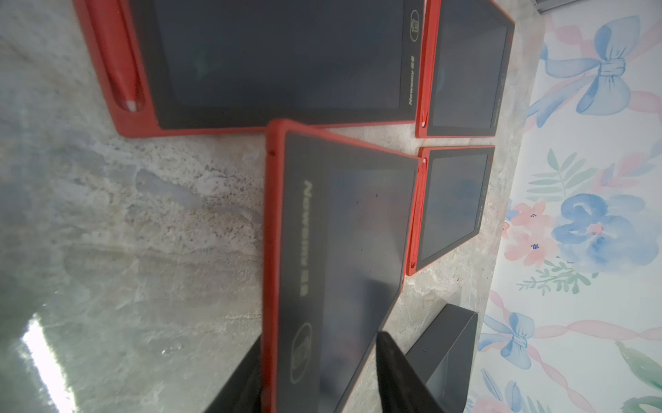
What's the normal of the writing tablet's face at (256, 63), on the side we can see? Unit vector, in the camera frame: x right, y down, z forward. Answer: x=0.64, y=0.20, z=-0.74
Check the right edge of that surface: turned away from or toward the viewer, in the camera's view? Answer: away
